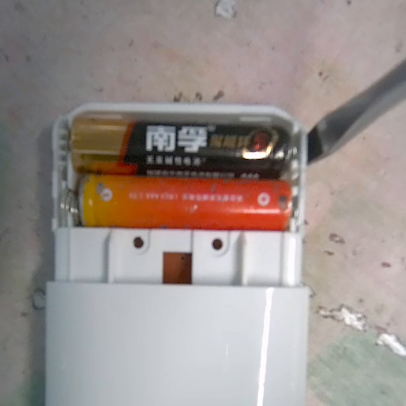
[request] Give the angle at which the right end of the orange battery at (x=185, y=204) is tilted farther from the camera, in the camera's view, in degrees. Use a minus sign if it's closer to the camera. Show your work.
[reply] Ends: right (x=292, y=206); left (x=79, y=202)
Axis, left to right (right, down, forward): x=1.00, y=0.03, z=0.07
Result: 2
